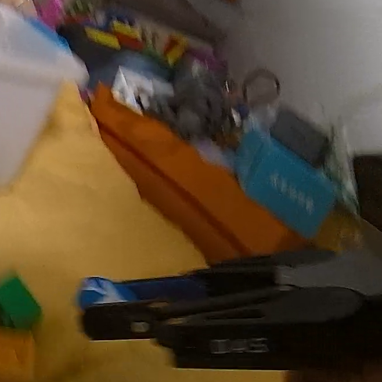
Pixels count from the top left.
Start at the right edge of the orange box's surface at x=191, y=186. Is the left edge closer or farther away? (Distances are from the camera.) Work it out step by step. Normal (right, down, forward): (-0.52, -0.02, -0.86)
Result: Farther away
